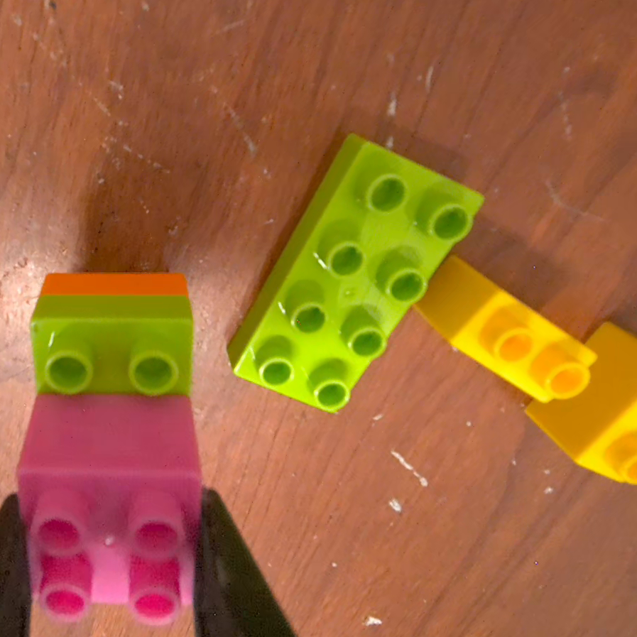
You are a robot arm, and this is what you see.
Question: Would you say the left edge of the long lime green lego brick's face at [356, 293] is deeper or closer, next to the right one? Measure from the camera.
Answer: closer

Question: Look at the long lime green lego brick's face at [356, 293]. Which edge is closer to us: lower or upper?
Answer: upper

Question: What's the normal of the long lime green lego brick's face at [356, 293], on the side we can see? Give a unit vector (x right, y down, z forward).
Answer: (0.28, 0.46, -0.85)

